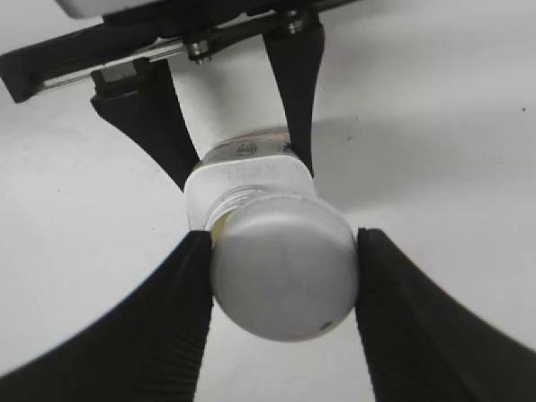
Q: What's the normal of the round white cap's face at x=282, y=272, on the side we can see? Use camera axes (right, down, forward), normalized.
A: (-0.05, 0.16, -0.99)
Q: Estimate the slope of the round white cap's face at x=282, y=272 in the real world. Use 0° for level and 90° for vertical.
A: 4 degrees
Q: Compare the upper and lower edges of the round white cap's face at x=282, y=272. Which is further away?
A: the lower edge
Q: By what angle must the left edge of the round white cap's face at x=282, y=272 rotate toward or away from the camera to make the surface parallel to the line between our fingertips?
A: turn it toward the camera by 2 degrees
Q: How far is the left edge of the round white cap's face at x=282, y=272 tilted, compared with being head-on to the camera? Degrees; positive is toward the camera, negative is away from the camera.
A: -1
